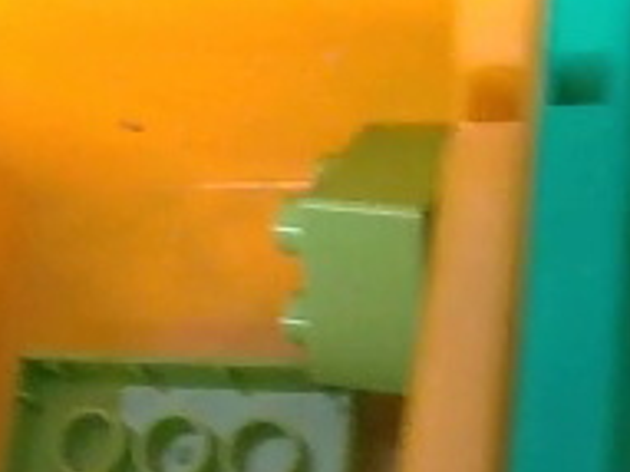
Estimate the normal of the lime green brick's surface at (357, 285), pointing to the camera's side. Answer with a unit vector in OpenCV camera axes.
[-0.32, 0.42, -0.85]

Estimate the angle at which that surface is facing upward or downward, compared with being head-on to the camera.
28° downward.

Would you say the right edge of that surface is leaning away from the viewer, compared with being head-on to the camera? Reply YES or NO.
NO

